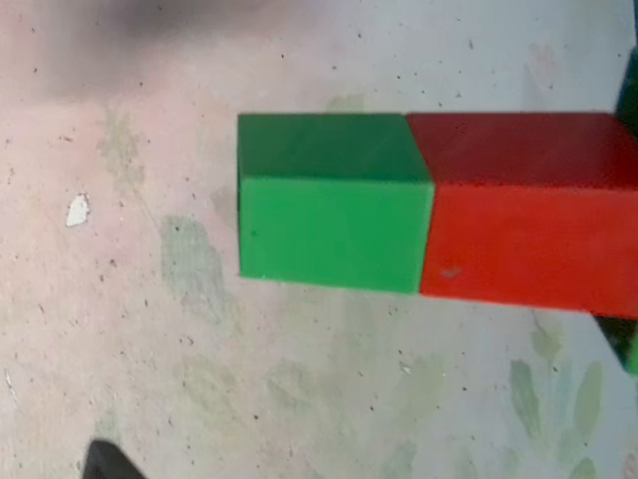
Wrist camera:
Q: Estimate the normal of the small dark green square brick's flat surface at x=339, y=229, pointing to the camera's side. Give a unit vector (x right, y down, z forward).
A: x=0.03, y=0.50, z=-0.87
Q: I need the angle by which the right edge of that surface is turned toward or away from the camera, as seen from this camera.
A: 4° away
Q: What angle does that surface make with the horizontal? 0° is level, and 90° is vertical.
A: 60°
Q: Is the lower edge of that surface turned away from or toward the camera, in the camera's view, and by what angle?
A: 29° away
